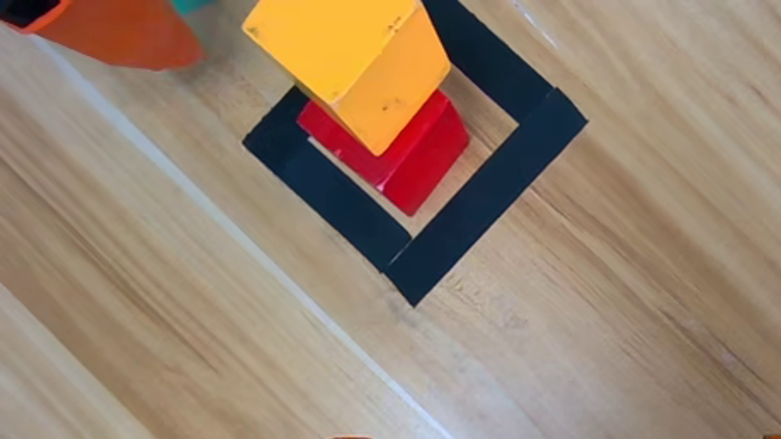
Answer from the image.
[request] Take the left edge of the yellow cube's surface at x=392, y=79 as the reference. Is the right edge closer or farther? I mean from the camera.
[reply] Farther.
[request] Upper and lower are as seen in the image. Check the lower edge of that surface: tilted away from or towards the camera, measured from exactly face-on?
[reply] Away.
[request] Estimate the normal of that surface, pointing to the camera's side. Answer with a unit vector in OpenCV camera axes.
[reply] [0.67, 0.60, -0.44]
